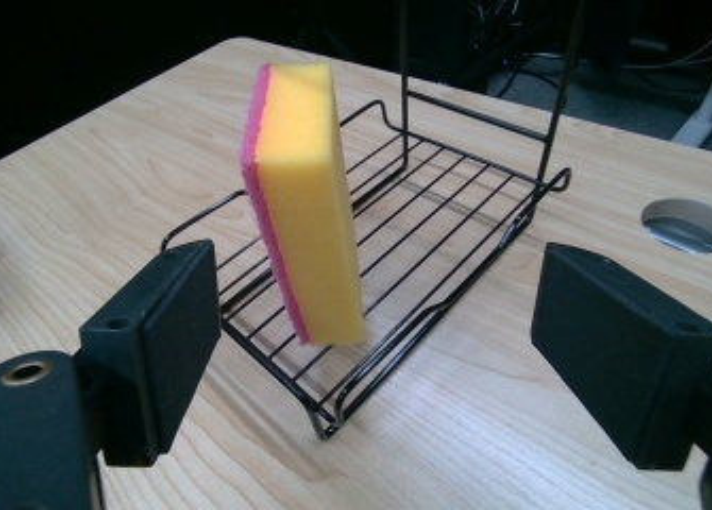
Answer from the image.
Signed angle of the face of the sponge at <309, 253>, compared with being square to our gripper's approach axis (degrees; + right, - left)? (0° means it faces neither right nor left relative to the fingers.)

-4

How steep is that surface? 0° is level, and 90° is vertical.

90°

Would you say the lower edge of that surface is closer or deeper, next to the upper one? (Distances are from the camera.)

deeper

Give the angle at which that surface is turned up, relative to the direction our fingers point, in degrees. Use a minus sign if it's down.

-30

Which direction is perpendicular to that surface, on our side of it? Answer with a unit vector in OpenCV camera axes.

(-0.04, 0.74, -0.68)

